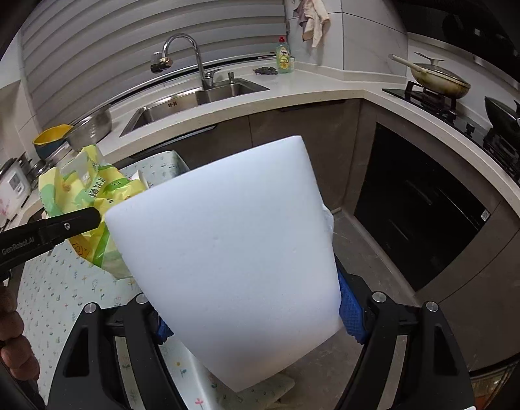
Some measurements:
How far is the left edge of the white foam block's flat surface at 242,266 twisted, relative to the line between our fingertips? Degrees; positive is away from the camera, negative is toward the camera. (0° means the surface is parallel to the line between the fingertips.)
-20

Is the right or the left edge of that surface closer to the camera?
left

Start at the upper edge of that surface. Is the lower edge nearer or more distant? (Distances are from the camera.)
more distant

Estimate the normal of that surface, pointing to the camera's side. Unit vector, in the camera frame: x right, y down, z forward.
[0.34, 0.10, -0.94]

